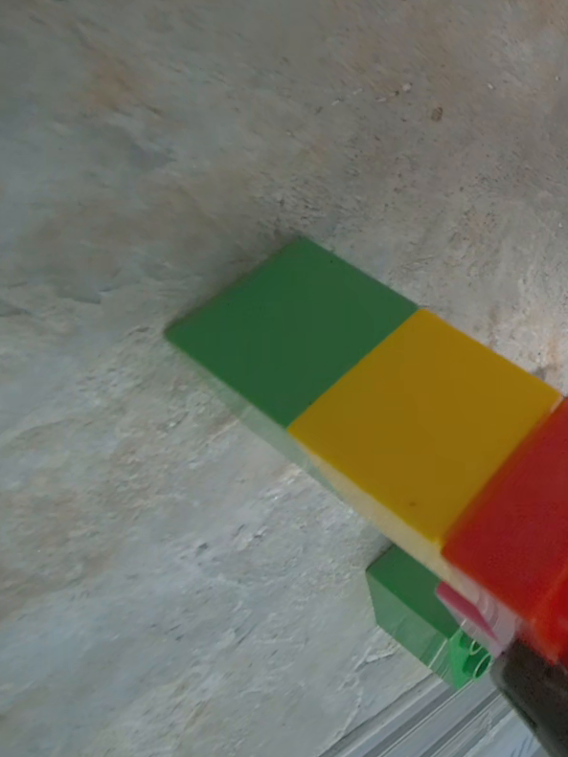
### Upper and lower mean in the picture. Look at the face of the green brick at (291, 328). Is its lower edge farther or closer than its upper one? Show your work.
Normal (right, down, forward): (-0.41, -0.54, -0.74)
Result: Closer

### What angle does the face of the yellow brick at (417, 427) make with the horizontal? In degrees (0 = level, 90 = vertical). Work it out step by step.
Normal (right, down, forward): (-0.39, -0.53, -0.75)
Up: (0.56, 0.47, -0.69)
Result: 87°

